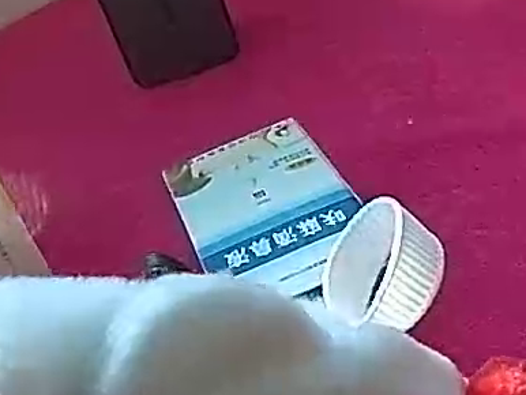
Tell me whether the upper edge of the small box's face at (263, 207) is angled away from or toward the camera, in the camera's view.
Away.
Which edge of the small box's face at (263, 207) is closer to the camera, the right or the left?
Right.
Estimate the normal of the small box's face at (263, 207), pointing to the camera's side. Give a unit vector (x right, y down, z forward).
[-0.28, -0.79, -0.55]
